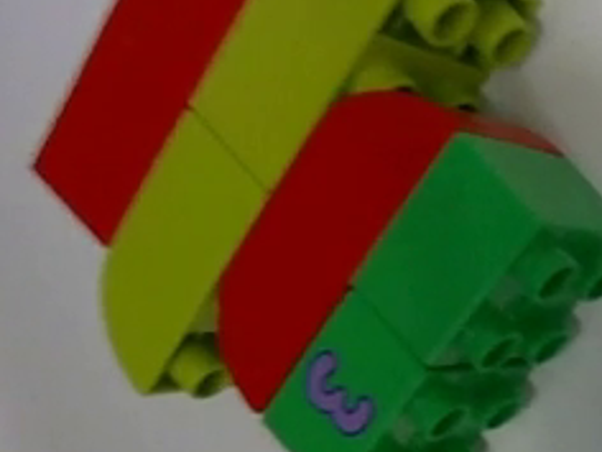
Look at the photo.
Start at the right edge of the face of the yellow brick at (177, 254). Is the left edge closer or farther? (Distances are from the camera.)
farther

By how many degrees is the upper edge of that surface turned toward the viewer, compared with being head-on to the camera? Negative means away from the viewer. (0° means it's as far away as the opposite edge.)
3

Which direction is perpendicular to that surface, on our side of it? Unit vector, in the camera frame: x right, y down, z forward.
(-0.67, 0.00, -0.74)

